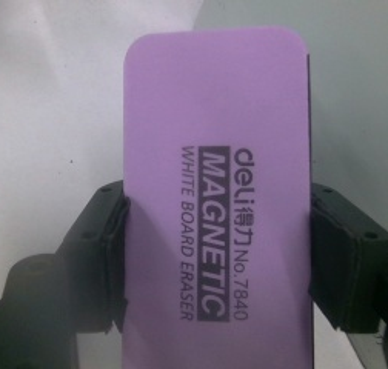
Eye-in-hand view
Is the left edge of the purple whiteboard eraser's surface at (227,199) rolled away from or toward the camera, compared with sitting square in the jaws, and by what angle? away from the camera by 5°
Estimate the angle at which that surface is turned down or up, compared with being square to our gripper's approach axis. up by 19°
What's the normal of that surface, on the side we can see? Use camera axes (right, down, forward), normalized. [-0.04, -0.01, -1.00]
